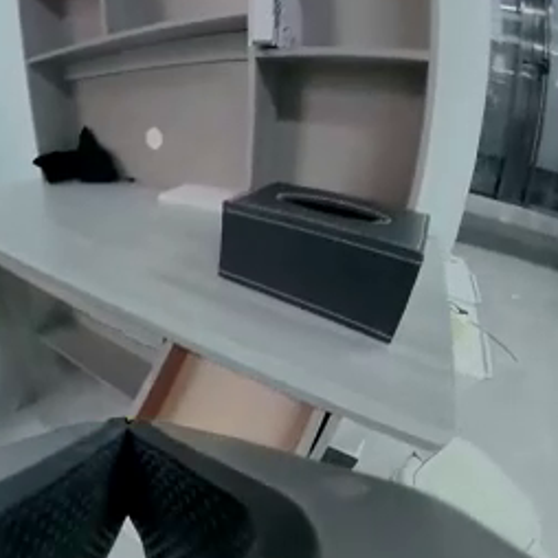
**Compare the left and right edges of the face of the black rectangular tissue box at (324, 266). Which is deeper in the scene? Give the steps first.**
Normal (right, down, forward): (-0.44, 0.40, -0.81)
Result: Left

